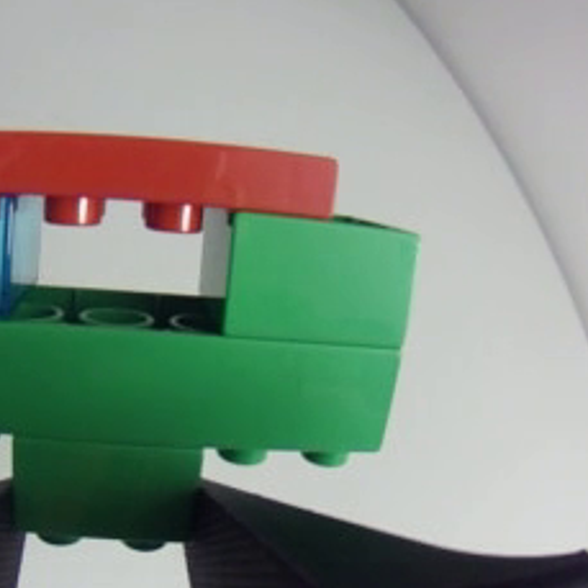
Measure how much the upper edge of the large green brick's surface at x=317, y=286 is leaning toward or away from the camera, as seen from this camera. 14 degrees toward
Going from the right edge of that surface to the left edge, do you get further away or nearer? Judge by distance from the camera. nearer
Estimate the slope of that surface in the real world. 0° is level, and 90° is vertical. 45 degrees
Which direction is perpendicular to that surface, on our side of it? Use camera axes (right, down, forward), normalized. [0.26, 0.25, -0.93]
